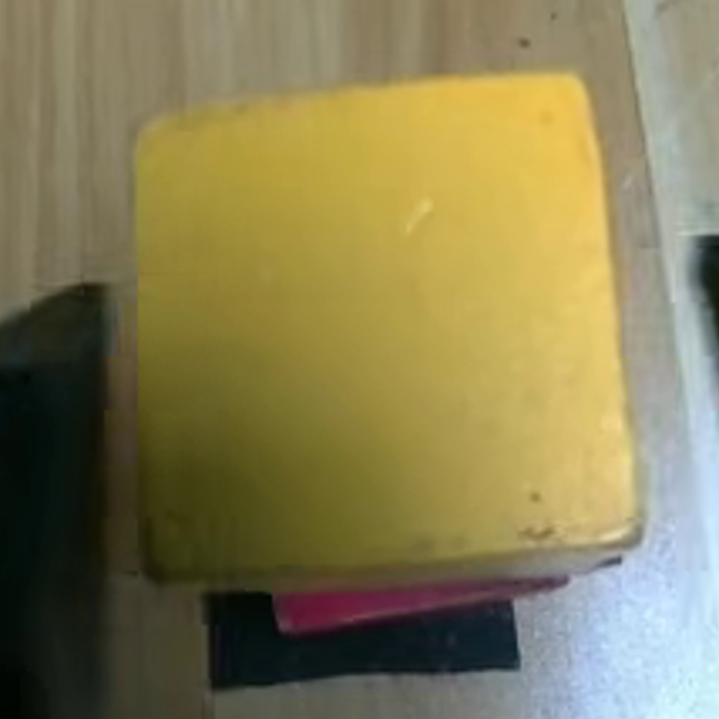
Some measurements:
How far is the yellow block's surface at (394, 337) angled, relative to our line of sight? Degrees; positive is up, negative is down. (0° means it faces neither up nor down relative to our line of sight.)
12
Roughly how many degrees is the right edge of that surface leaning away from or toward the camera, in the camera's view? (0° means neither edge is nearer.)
Toward by 8°
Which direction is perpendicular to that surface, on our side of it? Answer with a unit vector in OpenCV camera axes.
x=-0.16, y=-0.19, z=-0.97
